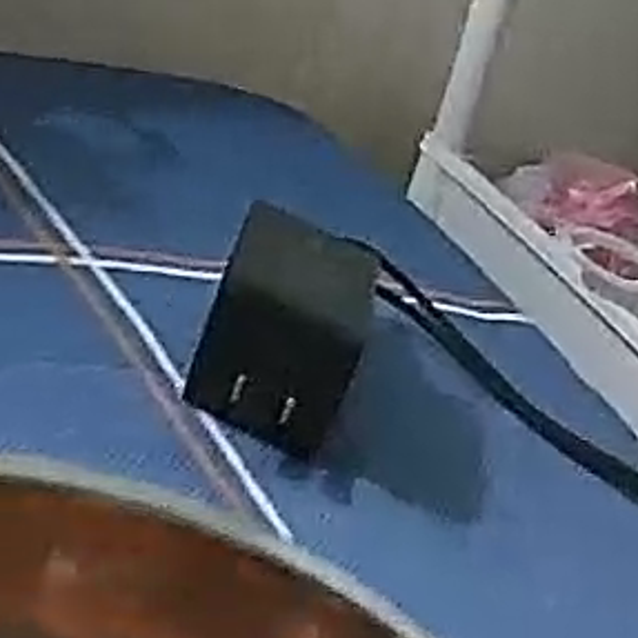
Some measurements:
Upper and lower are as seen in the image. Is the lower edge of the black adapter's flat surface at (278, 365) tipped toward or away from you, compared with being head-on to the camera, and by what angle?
21 degrees away from me
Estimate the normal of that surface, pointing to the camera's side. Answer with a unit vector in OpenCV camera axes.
[-0.06, 0.33, -0.94]
